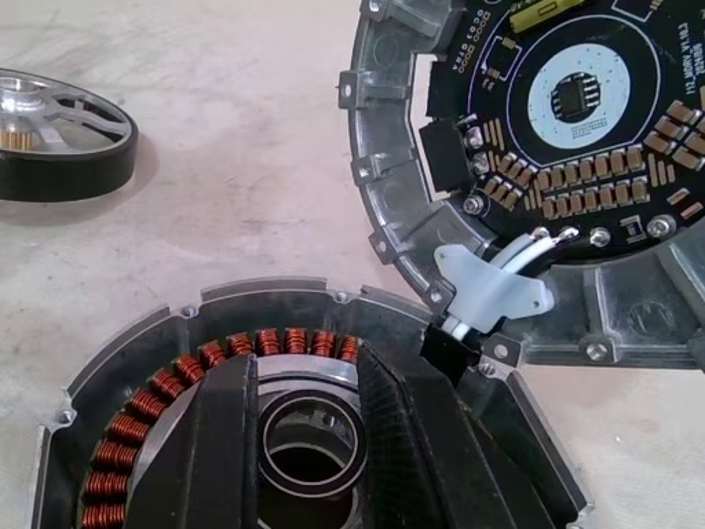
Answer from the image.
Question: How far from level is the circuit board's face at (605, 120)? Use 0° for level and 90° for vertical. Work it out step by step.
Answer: Normal (right, down, forward): (-0.61, 0.19, -0.77)
Up: (0.16, -0.75, -0.64)
Result: 76 degrees

